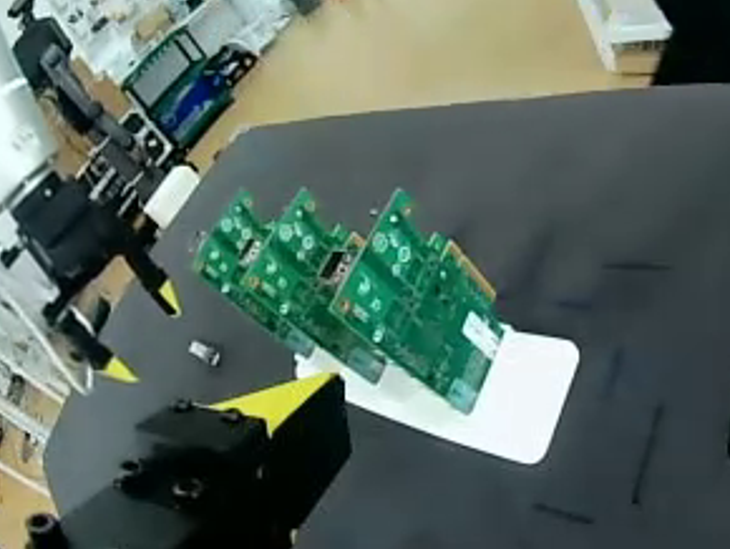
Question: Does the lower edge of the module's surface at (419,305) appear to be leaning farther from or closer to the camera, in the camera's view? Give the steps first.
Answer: Normal (right, down, forward): (0.66, 0.12, -0.74)
Result: Farther

